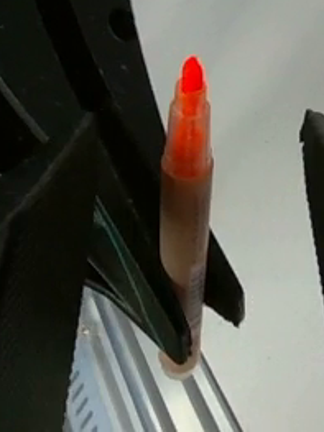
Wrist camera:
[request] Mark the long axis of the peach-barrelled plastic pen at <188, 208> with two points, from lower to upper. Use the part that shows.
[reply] <189, 377> and <187, 58>
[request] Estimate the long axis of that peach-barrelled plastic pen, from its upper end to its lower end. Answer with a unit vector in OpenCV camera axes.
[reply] [0.03, 0.67, 0.74]
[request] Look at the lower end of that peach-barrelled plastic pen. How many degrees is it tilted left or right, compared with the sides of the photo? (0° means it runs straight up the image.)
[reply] 0 degrees.
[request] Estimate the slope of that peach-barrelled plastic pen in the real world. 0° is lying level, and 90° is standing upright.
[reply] 36 degrees.
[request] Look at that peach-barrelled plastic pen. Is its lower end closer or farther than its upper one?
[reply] Farther.
